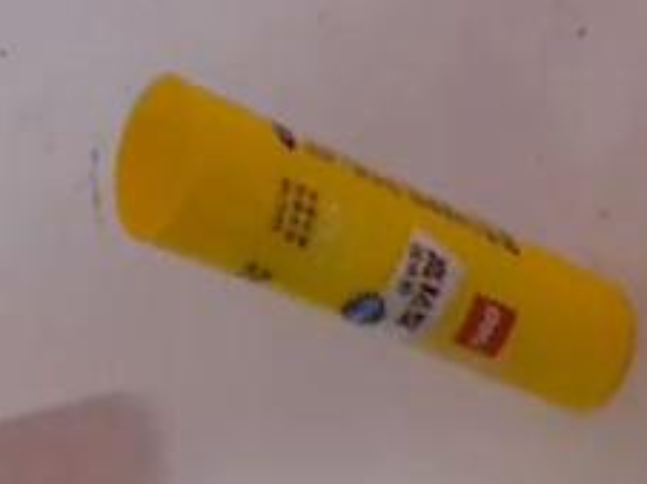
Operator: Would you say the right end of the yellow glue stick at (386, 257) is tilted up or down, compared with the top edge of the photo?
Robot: Down.
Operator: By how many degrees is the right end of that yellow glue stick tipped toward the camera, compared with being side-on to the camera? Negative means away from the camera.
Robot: -32
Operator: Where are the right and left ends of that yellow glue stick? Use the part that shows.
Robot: (628, 364) and (121, 139)
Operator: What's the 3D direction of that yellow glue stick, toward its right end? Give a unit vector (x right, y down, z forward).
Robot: (0.82, 0.29, 0.50)
